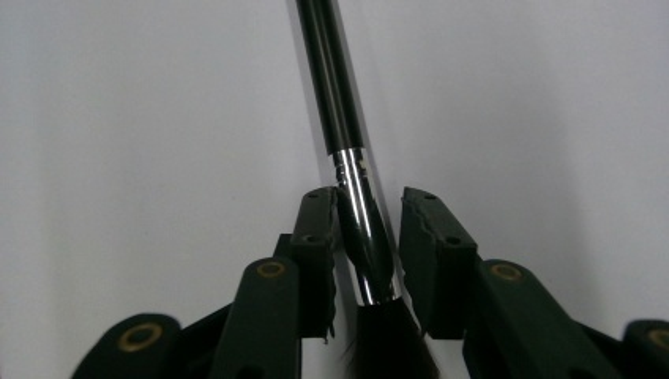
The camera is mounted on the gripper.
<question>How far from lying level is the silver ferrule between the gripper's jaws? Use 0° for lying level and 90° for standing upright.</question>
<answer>1°</answer>
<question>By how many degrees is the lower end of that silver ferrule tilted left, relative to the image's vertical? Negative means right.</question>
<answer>-13</answer>
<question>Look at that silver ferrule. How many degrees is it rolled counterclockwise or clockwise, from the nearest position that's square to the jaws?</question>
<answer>counterclockwise by 14°</answer>
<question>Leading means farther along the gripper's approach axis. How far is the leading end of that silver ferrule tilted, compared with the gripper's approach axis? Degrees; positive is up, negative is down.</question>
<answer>67</answer>
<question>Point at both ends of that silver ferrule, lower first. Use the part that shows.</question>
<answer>[382, 303] and [345, 149]</answer>
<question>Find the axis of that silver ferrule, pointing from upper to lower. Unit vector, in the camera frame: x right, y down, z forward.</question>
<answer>[0.22, 0.97, -0.08]</answer>
